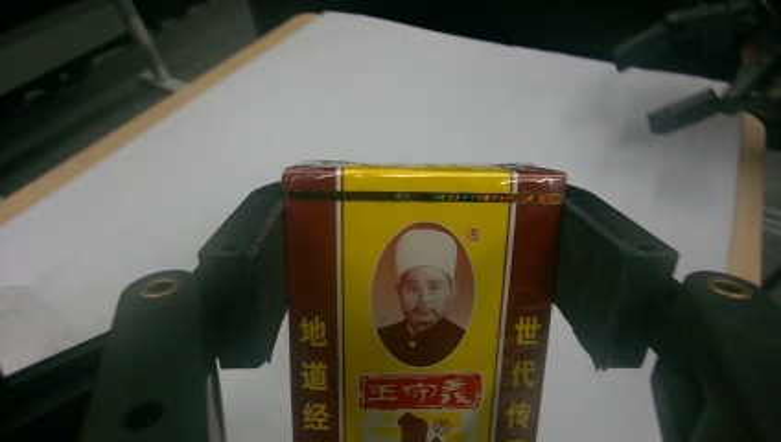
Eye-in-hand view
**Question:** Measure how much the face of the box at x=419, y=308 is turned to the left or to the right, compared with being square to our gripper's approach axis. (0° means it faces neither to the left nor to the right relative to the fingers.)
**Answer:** right by 2°

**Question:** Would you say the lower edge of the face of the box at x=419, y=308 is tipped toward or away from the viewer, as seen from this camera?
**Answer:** away

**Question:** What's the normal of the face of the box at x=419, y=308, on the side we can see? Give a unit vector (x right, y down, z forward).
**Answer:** x=0.04, y=0.19, z=-0.98

